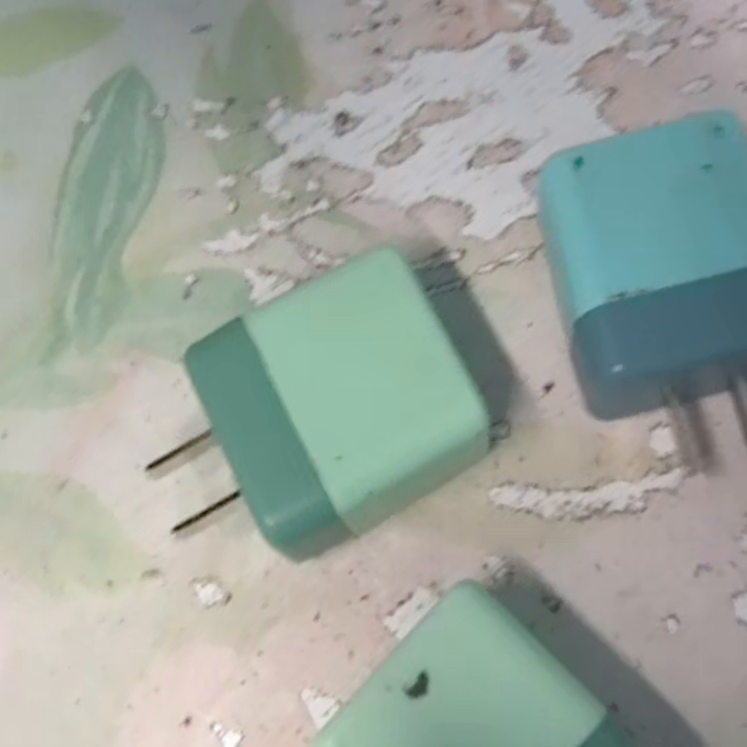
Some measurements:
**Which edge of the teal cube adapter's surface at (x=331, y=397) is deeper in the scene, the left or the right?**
the left edge

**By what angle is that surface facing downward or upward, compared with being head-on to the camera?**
16 degrees upward

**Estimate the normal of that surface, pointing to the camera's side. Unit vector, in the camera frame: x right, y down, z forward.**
[-0.10, -0.30, -0.95]

